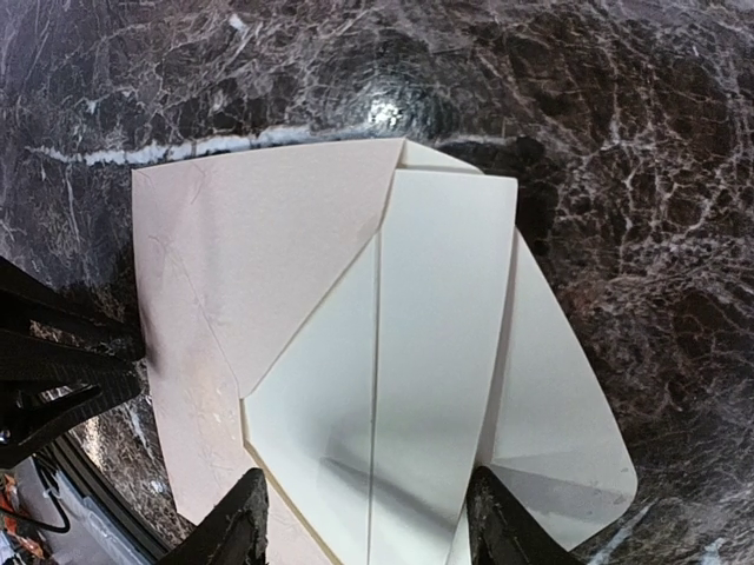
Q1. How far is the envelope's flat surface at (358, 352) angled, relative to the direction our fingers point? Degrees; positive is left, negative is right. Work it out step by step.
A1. Normal (right, down, forward): (-0.42, 0.15, -0.90)
Fingers: (-0.02, -0.43, 0.90)
Result: 27

